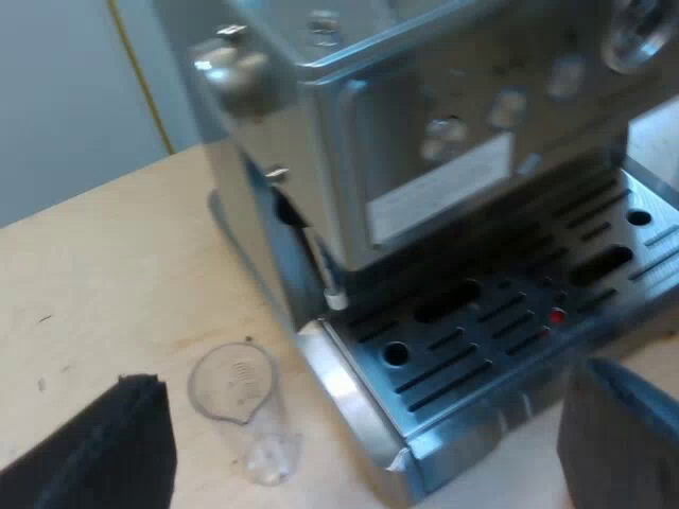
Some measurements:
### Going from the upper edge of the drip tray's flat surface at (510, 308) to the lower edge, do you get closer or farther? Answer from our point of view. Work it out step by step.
Normal (right, down, forward): [-0.11, -0.64, -0.76]
Result: Closer.

